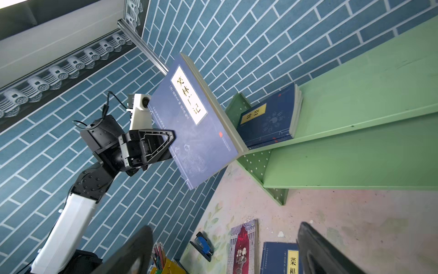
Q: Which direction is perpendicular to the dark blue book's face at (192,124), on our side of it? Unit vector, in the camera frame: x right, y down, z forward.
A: (-0.55, 0.09, -0.83)
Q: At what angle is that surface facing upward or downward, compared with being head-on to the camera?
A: 3° downward.
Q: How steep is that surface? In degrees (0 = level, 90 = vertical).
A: 56°.
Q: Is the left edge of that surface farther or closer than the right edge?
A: Farther.
